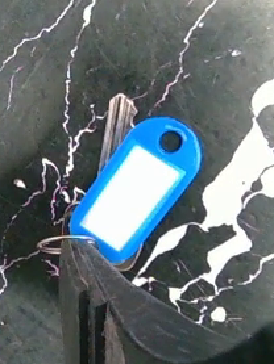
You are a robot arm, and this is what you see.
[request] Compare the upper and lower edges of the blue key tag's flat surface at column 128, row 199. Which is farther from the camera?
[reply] lower
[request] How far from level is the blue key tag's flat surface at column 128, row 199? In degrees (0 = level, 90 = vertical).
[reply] 4°
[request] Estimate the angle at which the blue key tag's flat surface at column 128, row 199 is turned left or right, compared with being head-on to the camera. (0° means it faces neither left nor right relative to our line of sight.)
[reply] 9° left
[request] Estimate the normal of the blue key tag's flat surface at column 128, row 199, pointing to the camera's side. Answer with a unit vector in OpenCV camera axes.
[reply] (-0.13, 0.20, -0.97)
